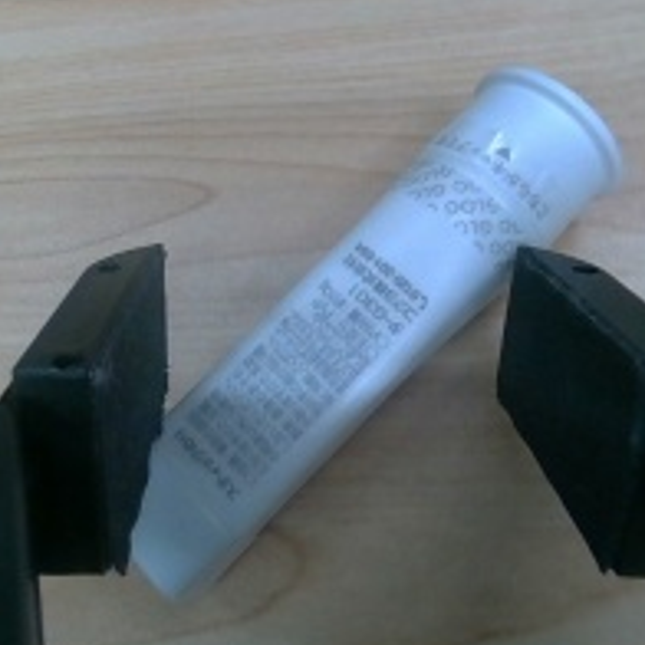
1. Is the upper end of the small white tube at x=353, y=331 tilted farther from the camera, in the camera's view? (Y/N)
Y
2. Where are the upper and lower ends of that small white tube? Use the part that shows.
x=579, y=97 and x=132, y=559
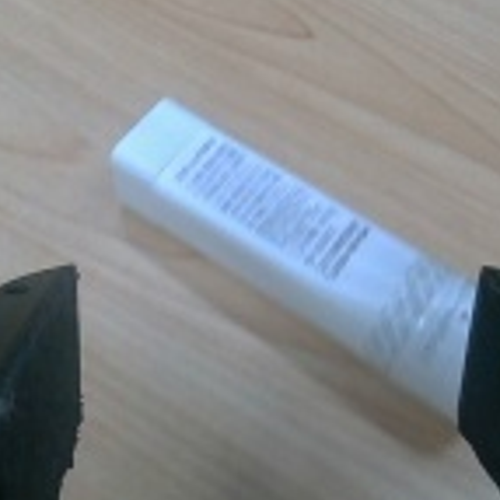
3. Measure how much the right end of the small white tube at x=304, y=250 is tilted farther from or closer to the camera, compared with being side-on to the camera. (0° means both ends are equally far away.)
closer by 15 degrees
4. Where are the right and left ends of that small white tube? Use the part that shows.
x=491, y=375 and x=125, y=130
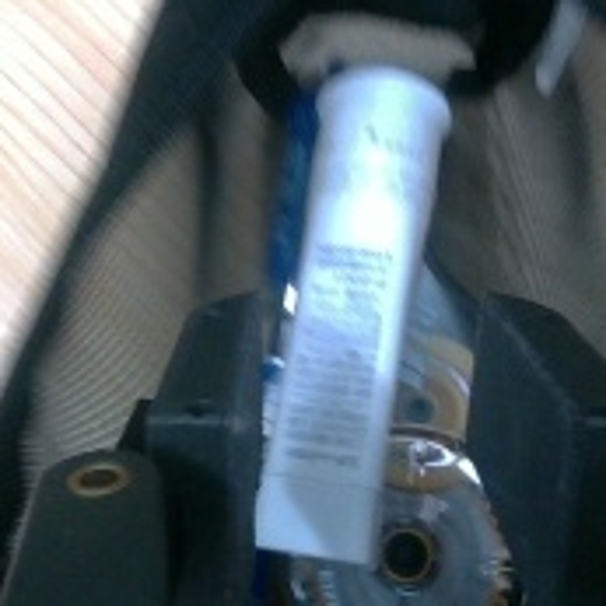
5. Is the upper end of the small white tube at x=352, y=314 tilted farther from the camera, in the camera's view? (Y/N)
Y
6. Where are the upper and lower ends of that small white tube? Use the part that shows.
x=394, y=68 and x=309, y=557
